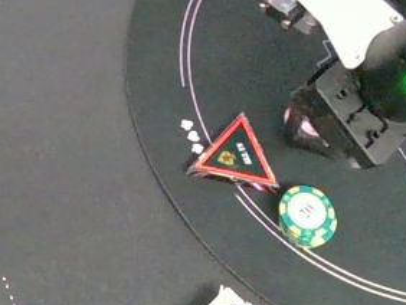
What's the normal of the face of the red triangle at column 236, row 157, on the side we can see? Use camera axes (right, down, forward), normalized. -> [0.20, -0.47, -0.86]
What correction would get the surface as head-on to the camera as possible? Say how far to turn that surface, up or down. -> Turn it 29 deg down.
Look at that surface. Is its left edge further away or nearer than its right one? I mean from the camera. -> Nearer.
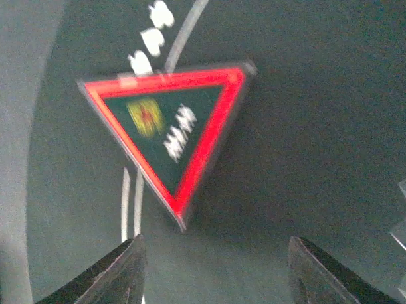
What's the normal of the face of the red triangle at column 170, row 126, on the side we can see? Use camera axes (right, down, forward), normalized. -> [-0.06, 0.04, -1.00]
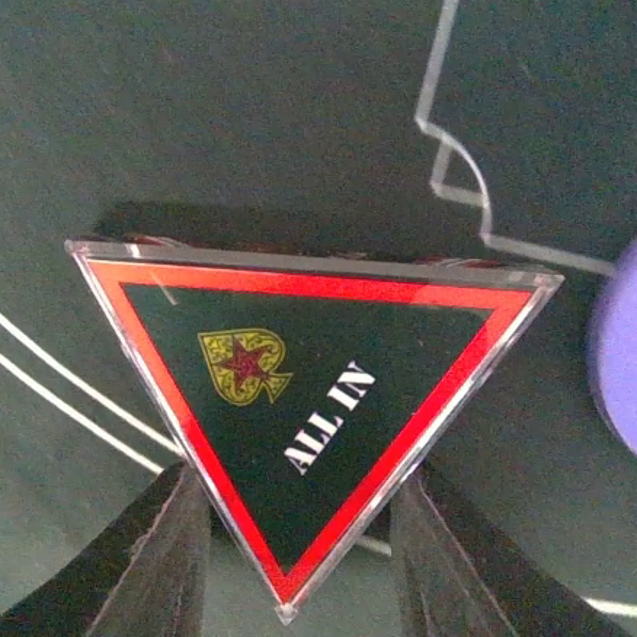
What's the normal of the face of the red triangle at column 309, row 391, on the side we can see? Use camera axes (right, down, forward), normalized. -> [-0.04, 0.30, -0.95]
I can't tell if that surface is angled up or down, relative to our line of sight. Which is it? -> Down.
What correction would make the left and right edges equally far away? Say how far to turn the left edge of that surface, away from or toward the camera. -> Turn it 3 deg toward the camera.
